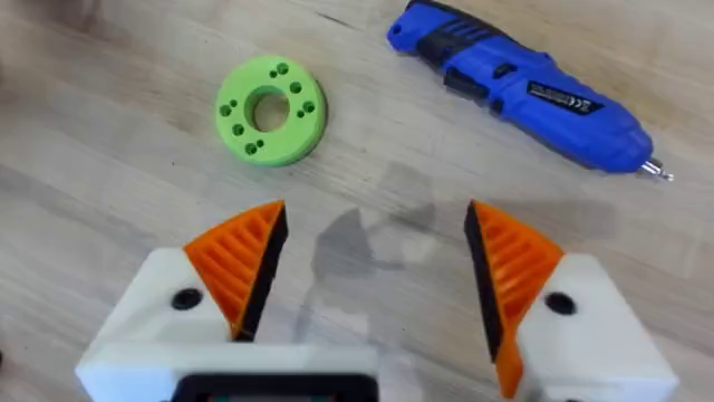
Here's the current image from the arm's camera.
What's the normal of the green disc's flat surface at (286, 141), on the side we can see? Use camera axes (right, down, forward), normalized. x=-0.13, y=-0.04, z=-0.99
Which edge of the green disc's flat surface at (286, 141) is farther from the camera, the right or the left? the left edge
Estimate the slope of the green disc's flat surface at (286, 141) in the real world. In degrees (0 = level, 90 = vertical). 0 degrees
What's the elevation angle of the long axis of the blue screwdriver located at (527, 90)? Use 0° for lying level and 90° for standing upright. 7 degrees
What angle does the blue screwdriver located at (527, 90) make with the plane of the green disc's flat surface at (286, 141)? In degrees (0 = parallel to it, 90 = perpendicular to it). 6 degrees
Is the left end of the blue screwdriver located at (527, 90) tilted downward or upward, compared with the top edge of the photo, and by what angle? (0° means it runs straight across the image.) 33 degrees upward
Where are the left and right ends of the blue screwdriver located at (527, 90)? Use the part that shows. (401, 8) and (670, 182)
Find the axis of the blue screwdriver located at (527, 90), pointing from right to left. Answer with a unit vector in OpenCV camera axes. x=-0.75, y=-0.61, z=0.24
